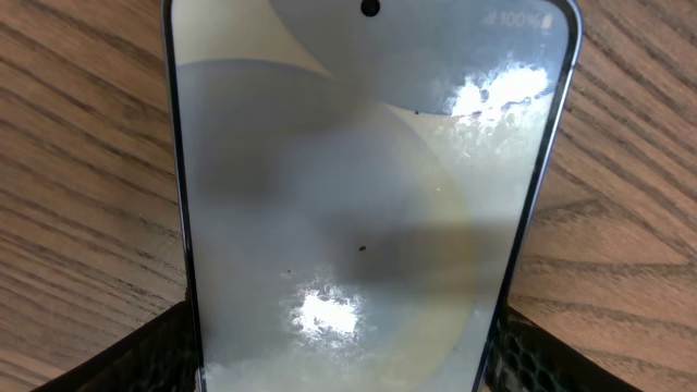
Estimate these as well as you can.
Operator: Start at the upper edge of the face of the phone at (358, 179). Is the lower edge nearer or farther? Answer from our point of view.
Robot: Farther
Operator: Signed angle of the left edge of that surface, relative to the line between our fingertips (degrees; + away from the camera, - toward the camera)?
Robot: 1
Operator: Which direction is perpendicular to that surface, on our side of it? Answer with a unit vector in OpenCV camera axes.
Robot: [-0.02, 0.33, -0.94]
